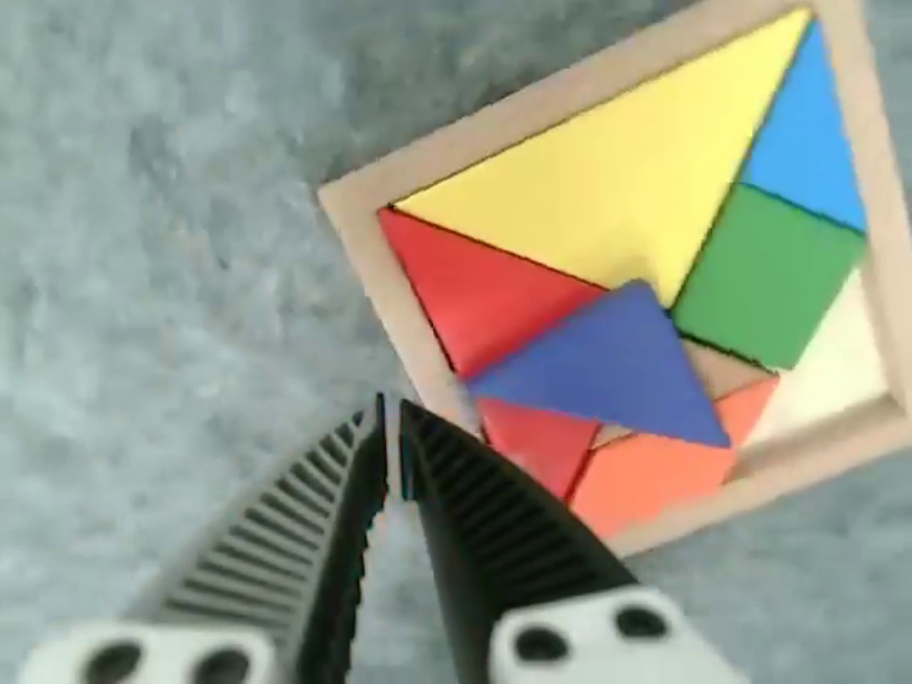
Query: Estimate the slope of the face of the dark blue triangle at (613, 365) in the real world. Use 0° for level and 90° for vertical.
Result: 1°
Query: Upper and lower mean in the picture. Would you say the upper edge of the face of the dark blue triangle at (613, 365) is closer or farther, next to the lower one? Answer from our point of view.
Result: closer
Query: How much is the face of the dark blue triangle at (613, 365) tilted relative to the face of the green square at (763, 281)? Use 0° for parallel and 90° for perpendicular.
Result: 0°
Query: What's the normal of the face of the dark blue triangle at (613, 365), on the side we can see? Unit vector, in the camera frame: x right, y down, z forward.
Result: [-0.01, 0.31, -0.95]
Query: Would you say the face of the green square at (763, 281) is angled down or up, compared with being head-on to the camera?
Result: down
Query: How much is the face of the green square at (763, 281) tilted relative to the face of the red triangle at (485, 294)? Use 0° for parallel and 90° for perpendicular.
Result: 1°
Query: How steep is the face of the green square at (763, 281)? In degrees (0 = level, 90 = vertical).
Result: 1°
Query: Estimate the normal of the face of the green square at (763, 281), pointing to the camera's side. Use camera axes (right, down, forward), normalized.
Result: [-0.01, 0.31, -0.95]
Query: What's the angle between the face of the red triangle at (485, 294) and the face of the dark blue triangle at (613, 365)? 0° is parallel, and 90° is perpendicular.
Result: 1°
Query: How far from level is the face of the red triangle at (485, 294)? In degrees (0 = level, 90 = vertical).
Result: 2°
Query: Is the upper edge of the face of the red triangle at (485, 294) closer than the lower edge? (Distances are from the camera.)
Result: yep
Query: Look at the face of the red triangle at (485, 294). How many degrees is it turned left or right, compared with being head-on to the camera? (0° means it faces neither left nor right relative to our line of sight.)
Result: right by 2°
